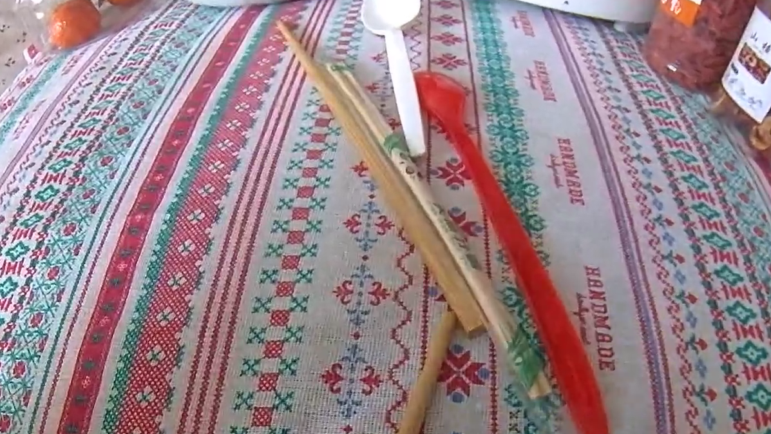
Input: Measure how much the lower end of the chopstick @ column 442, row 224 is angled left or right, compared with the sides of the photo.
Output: 32 degrees right.
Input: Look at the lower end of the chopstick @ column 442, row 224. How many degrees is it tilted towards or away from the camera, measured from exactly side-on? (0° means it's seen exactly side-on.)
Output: 43 degrees towards.
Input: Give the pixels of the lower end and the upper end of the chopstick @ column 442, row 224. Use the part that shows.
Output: column 540, row 397 and column 330, row 61
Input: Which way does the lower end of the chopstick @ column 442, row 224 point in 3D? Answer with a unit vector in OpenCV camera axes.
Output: (0.37, 0.68, -0.63)
